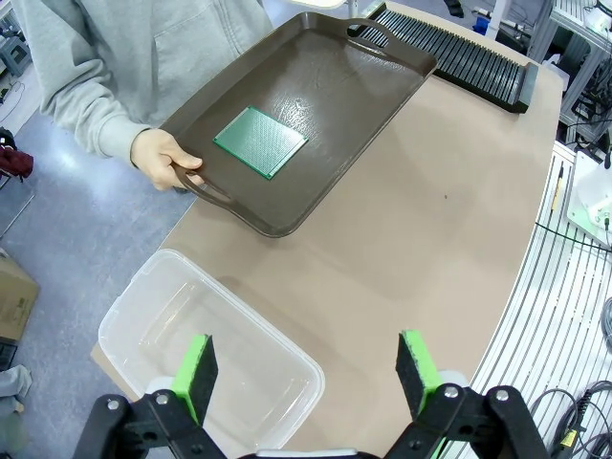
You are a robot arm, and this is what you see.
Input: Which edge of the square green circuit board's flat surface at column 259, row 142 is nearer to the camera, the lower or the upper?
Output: lower
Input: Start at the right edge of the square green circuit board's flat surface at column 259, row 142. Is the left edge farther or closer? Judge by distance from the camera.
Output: farther
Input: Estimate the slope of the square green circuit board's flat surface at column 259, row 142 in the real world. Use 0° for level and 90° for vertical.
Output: 3°
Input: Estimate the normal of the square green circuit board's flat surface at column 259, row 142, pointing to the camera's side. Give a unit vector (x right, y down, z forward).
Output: [-0.12, -0.40, -0.91]
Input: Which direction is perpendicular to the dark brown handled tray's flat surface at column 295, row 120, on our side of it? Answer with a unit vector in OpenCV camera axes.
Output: [-0.14, -0.39, -0.91]
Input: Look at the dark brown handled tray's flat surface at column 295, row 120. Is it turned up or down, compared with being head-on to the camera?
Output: up
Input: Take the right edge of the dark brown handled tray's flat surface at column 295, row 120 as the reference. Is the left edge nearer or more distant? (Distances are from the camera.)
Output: more distant
